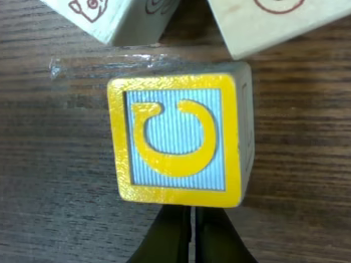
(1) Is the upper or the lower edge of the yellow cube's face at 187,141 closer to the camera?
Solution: upper
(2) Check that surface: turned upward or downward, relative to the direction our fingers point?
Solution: up
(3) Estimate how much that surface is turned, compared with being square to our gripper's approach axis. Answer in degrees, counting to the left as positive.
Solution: 16
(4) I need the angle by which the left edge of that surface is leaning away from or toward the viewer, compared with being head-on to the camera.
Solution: 18° away
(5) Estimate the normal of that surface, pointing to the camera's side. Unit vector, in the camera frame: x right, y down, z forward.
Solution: (-0.33, 0.28, -0.90)
